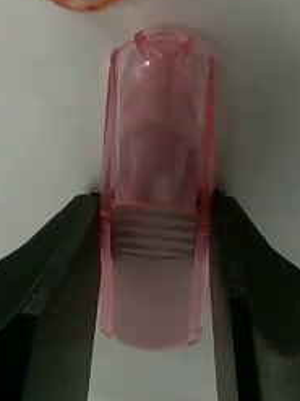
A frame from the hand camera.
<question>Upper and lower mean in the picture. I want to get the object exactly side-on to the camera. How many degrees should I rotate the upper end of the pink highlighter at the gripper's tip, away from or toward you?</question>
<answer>turn it away from me by 28°</answer>
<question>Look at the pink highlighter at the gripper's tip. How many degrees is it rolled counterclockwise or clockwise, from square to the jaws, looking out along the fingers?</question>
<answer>clockwise by 4°</answer>
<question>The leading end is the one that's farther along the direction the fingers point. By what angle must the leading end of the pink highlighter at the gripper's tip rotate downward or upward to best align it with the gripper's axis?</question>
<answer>turn it downward by 61°</answer>
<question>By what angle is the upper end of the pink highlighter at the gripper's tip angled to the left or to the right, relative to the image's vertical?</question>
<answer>to the right by 2°</answer>
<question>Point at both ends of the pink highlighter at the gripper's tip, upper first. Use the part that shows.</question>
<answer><162, 29> and <149, 348></answer>
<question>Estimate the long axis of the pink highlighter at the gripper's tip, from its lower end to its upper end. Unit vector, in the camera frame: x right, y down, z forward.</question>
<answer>[0.03, -0.89, -0.46]</answer>
